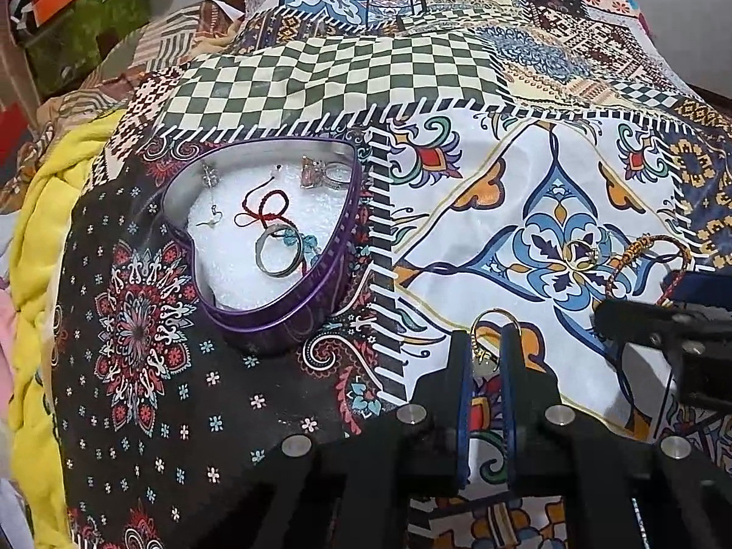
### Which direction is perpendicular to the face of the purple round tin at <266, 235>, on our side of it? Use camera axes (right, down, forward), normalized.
[-0.18, -0.54, -0.82]

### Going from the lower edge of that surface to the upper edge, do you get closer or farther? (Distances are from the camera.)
farther

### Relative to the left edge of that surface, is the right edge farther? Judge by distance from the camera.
no

